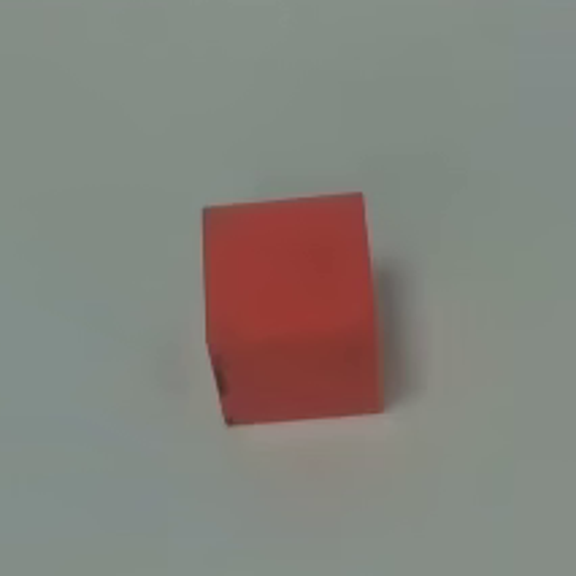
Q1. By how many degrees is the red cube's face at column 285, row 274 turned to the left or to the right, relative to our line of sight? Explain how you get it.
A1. Normal (right, down, forward): [-0.05, -0.51, -0.86]
Result: 4 deg to the left

